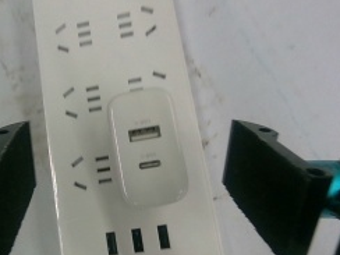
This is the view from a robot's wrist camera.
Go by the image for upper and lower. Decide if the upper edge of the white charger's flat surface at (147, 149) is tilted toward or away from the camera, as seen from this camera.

away

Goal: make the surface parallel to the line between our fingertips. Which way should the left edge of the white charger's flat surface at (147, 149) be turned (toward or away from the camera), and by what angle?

turn it toward the camera by 9 degrees

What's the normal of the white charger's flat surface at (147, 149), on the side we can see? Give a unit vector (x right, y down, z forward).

[0.06, -0.24, -0.97]

